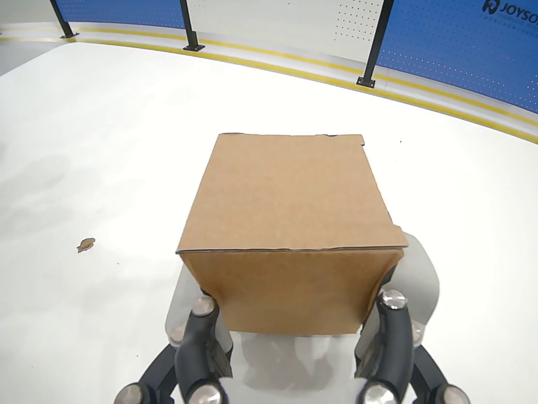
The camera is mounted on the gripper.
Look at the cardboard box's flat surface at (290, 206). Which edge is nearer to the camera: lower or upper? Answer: the lower edge
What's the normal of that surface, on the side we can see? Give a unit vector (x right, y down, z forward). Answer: (-0.09, -0.74, -0.67)
